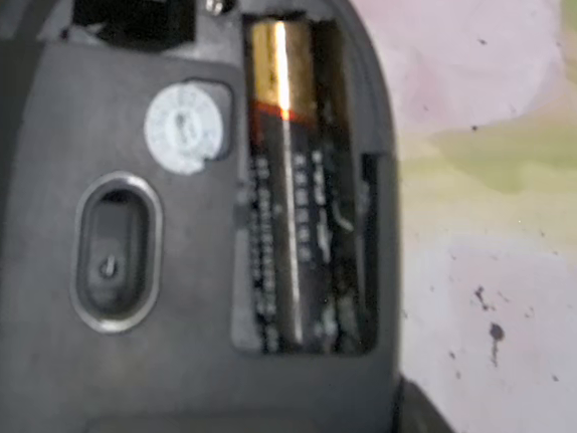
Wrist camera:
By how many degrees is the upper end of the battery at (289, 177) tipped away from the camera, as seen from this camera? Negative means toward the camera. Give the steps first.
Ends: upper (279, 18); lower (299, 352)
Axis, lower to upper (right, down, forward): [-0.04, -1.00, 0.03]
Result: 5
